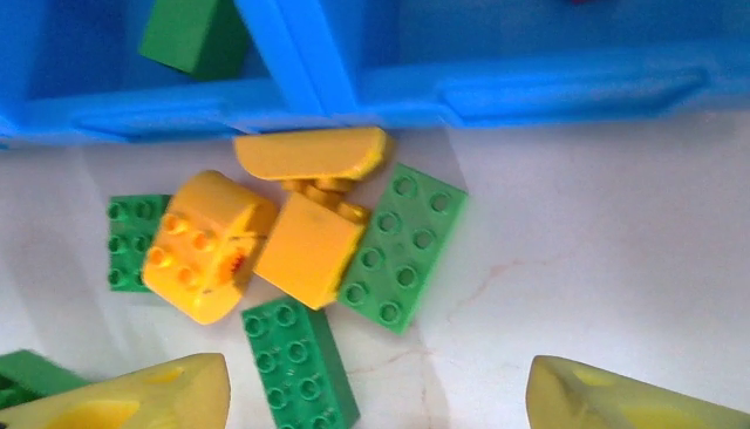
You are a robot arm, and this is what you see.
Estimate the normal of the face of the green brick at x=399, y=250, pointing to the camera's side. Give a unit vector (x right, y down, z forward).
[-0.27, -0.02, -0.96]
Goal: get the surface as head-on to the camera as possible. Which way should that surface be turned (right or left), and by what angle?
turn it 13 degrees right
